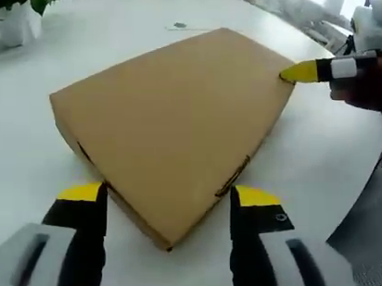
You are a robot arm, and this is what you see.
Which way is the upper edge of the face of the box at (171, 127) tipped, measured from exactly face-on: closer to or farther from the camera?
Farther.
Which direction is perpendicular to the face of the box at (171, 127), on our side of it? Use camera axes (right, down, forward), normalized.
(0.18, -0.56, -0.81)
